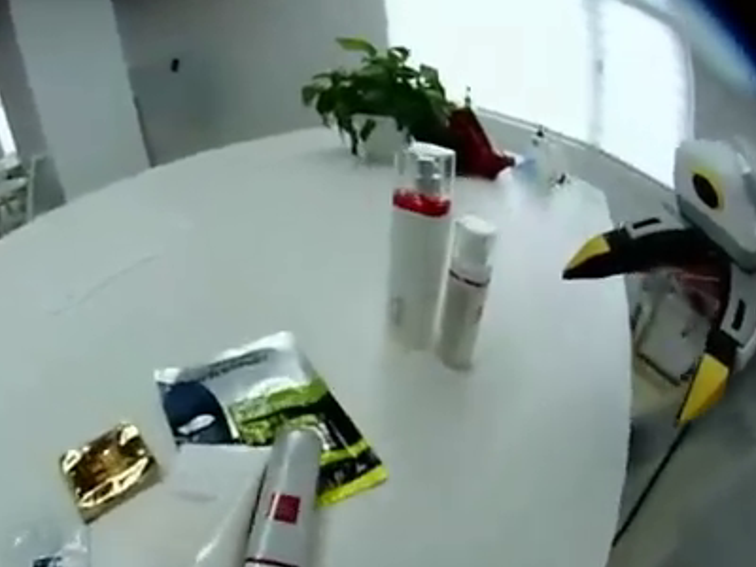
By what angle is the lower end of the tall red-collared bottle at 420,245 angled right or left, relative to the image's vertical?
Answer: Left by 5°.
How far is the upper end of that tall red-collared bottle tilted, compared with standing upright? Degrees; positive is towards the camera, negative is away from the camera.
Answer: -5
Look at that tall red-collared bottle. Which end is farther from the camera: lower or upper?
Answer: The lower end.
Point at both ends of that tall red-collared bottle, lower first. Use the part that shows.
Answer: 407,347 and 424,144
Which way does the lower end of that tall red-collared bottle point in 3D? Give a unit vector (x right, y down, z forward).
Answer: (-0.09, 0.91, 0.41)
